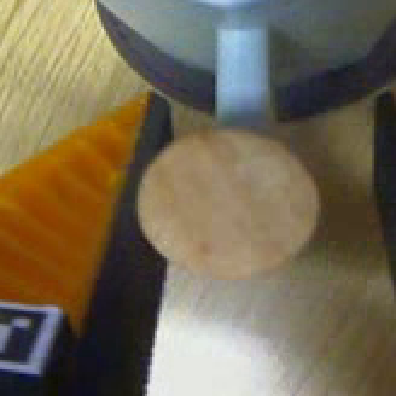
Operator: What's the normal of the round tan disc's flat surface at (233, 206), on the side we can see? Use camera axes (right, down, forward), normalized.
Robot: (-0.23, 0.07, -0.97)
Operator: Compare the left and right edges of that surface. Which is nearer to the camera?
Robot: right
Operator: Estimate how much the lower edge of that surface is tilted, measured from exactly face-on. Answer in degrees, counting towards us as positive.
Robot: -5
